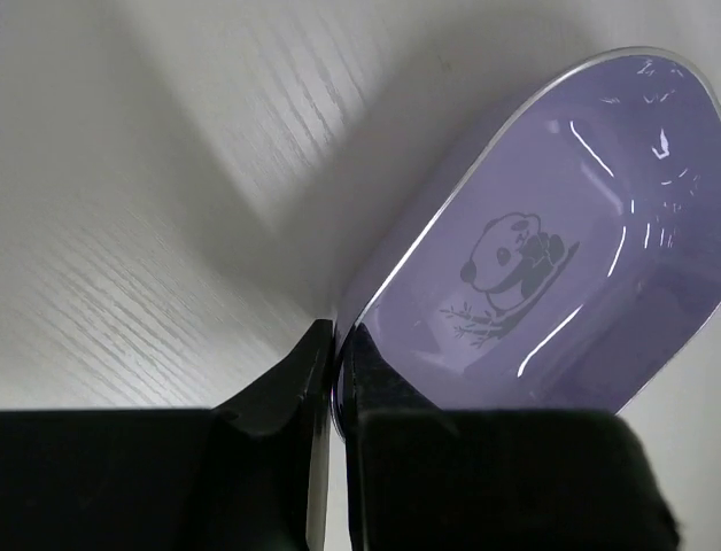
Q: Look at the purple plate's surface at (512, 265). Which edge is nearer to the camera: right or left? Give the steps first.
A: Normal (right, down, forward): (0.32, 0.48, -0.82)
Result: The left edge.
